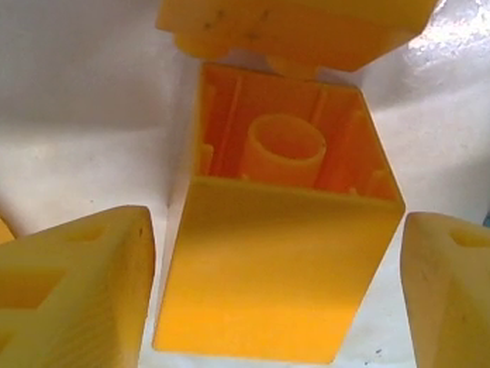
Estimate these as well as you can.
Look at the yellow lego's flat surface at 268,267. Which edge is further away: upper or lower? The lower edge.
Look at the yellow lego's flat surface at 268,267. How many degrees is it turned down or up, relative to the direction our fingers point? Down by 1°.
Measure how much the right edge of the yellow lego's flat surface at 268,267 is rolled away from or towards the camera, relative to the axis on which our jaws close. Away from the camera by 4°.
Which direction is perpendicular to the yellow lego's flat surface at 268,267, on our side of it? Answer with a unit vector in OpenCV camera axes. [0.02, 0.66, -0.75]
